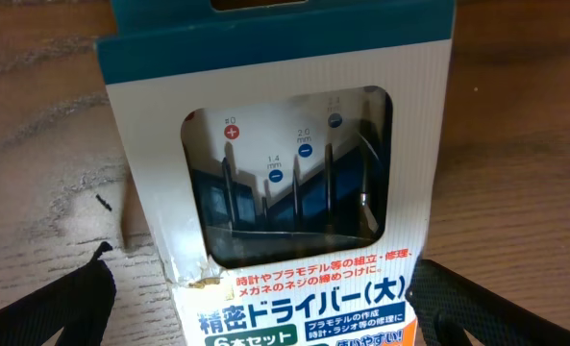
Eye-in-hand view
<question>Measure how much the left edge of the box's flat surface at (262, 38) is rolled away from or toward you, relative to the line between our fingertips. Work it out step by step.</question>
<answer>Normal (right, down, forward): [0.16, 0.40, -0.90]
Line between the fingertips: [1.00, 0.01, 0.08]
Result: 6 deg toward me</answer>
